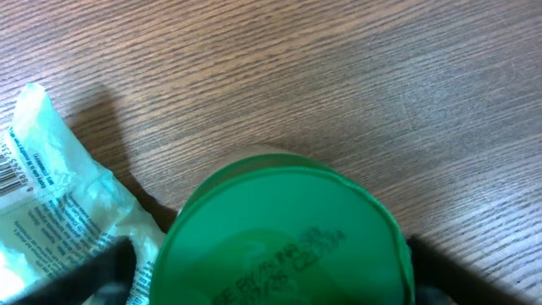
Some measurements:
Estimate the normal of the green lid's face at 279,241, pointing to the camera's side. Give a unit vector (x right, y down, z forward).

x=0.03, y=0.06, z=-1.00

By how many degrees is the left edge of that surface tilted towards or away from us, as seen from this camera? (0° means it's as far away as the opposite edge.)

towards us by 4 degrees

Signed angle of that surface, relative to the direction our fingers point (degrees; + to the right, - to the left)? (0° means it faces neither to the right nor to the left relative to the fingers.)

2

